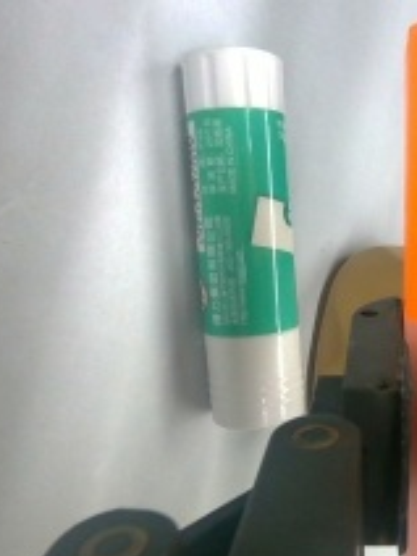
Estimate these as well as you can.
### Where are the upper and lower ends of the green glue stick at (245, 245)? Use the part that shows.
(233, 47) and (257, 427)

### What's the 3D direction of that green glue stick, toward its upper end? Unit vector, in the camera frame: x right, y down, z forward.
x=-0.06, y=-0.99, z=-0.08

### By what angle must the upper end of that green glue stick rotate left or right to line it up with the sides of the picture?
Turn it 4° right.

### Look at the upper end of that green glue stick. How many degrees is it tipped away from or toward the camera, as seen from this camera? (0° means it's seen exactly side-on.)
2° toward.

